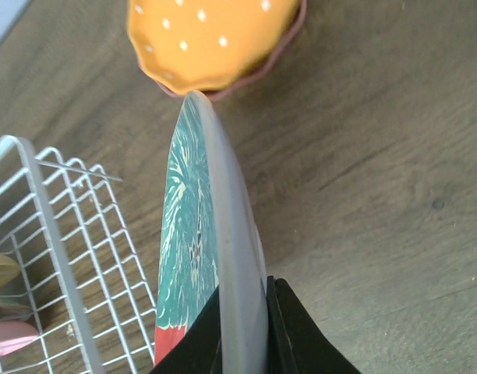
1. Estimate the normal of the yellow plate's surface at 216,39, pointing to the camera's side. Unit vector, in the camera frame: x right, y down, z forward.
[-0.52, -0.01, -0.86]
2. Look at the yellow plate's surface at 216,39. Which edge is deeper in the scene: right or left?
Left.
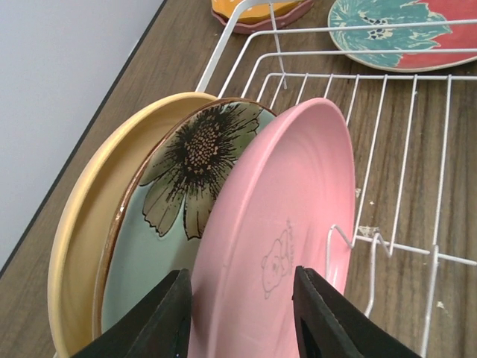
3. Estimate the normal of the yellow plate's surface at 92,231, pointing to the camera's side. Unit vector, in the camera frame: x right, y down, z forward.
[0.83, 0.06, -0.55]
